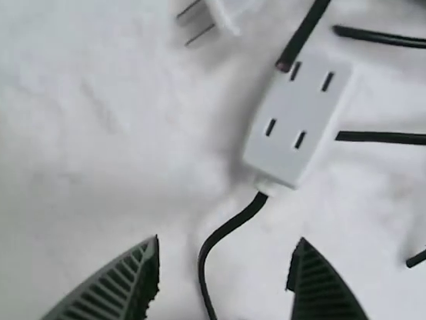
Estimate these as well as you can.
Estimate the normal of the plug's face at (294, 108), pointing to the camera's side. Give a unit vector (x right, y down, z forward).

[-0.41, 0.01, -0.91]

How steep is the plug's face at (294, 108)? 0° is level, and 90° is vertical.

28°

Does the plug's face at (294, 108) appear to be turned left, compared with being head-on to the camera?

Yes

